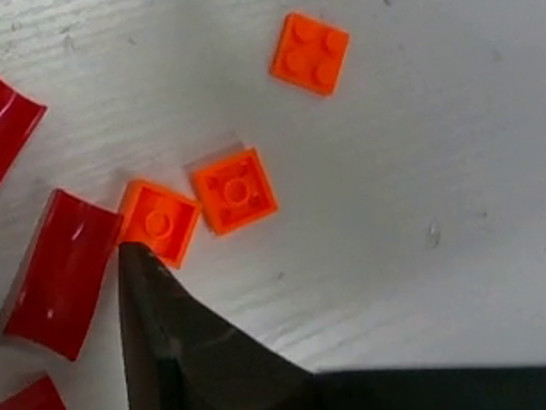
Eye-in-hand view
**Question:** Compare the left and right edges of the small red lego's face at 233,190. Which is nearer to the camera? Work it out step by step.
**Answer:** Normal (right, down, forward): [0.51, -0.02, -0.86]
Result: the left edge

